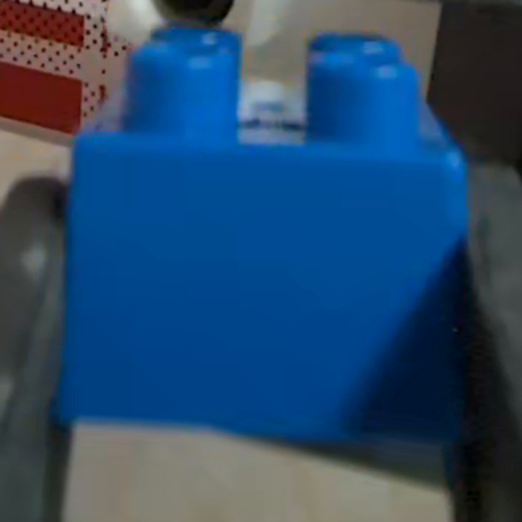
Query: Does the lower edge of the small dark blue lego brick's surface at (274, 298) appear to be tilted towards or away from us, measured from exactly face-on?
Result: away from us
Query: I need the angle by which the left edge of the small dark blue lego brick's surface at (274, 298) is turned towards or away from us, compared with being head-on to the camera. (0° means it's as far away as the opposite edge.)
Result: 1 degree away from us
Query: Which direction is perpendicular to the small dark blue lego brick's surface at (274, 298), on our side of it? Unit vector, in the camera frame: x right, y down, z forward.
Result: [-0.02, 0.44, -0.90]
